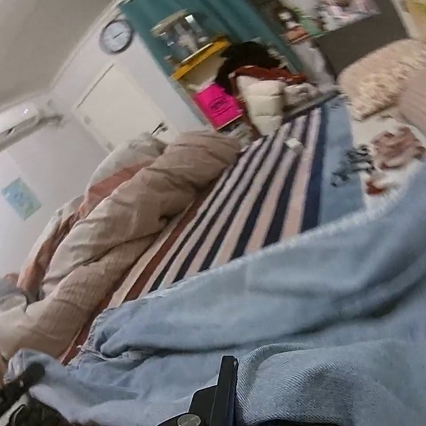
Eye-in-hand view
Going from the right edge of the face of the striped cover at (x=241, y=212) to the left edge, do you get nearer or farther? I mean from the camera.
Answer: farther
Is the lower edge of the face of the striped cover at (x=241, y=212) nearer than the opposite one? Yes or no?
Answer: yes
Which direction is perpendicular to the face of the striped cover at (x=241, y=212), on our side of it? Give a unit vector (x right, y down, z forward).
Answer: [-0.60, -0.76, -0.26]
